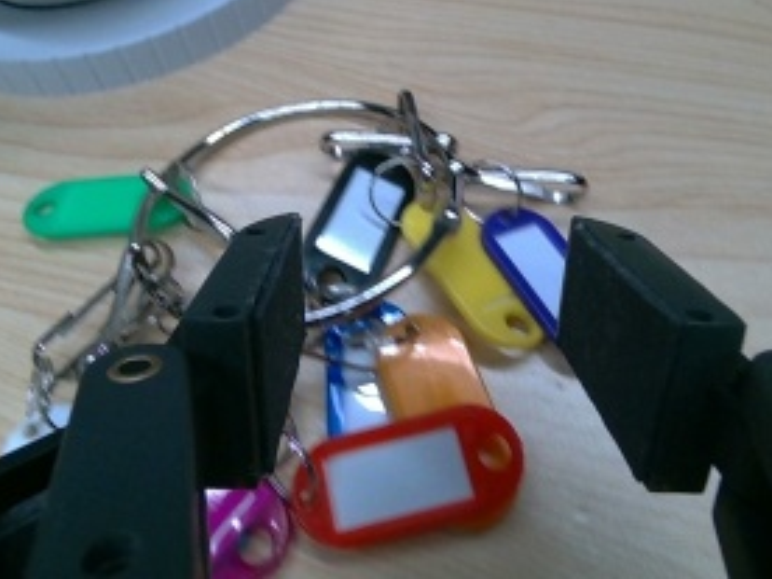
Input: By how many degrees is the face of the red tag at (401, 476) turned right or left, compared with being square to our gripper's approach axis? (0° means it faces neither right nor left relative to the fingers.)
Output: 5 deg left
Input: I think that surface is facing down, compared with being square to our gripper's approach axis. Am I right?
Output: No
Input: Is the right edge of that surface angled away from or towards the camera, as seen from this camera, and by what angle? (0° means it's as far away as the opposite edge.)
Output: 2 deg towards
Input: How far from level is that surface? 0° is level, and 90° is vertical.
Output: 8 deg
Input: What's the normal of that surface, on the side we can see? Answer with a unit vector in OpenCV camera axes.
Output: x=-0.05, y=-0.34, z=-0.94
